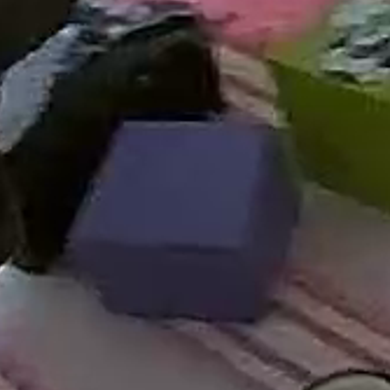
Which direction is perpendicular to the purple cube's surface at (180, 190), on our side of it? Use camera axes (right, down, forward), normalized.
[-0.29, -0.74, -0.61]
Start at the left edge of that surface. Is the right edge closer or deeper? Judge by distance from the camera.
closer
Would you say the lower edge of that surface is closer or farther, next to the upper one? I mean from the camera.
closer
